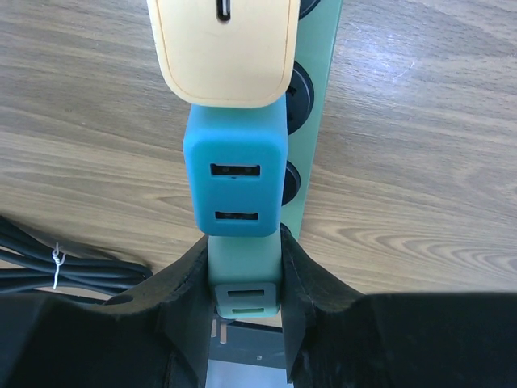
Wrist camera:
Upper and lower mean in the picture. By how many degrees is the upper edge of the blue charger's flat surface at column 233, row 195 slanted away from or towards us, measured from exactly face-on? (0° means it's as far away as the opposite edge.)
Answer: towards us by 47 degrees
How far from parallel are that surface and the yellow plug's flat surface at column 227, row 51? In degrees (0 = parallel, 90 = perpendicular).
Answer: 1 degree
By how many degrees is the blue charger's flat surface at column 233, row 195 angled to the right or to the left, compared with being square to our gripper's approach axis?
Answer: 0 degrees
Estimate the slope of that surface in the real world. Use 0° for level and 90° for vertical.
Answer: 3 degrees
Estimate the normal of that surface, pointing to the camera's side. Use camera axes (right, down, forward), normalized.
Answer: x=0.00, y=0.73, z=-0.69
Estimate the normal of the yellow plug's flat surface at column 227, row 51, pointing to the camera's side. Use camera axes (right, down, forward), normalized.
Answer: x=0.01, y=0.73, z=-0.68
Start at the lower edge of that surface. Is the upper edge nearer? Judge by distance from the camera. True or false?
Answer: true
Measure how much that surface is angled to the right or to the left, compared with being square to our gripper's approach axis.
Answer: 0 degrees
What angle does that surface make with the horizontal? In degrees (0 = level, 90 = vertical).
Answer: 4 degrees
